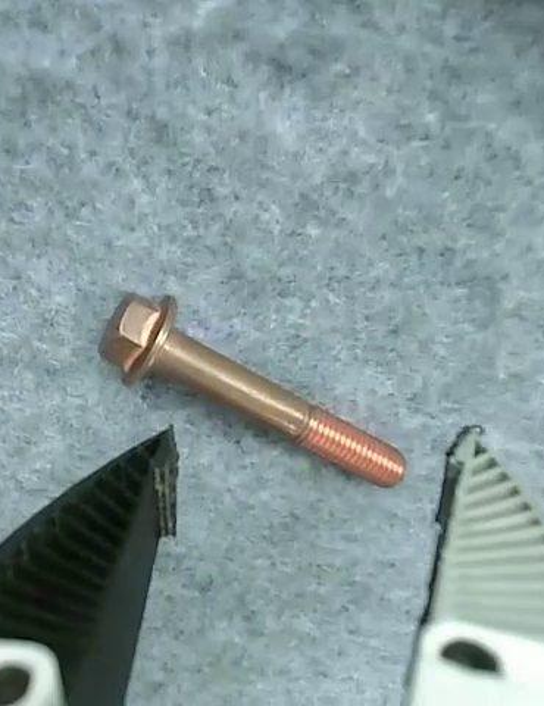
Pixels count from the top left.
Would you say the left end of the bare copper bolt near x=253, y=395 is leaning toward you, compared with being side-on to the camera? yes
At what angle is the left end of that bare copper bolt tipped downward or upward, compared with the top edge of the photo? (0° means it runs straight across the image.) 29 deg up
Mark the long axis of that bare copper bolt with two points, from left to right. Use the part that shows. x=111, y=318 and x=403, y=477
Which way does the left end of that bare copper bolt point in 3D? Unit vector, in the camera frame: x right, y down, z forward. (-0.80, -0.46, -0.38)
